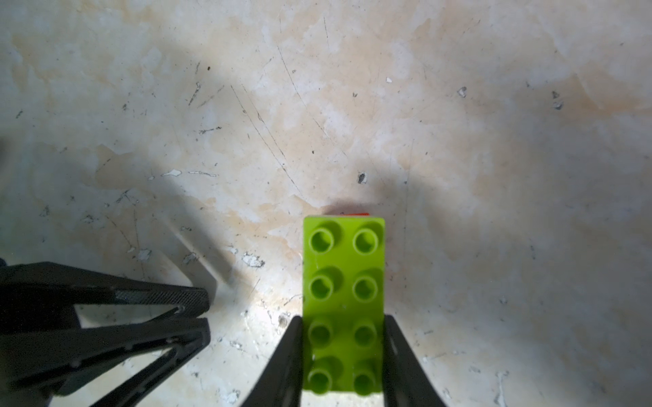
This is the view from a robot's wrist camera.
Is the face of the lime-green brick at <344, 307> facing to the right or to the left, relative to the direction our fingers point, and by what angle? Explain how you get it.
Normal (right, down, forward): x=-0.05, y=-0.04, z=-1.00
Fingers: x=0.05, y=-0.47, z=0.88
Result: 0°.
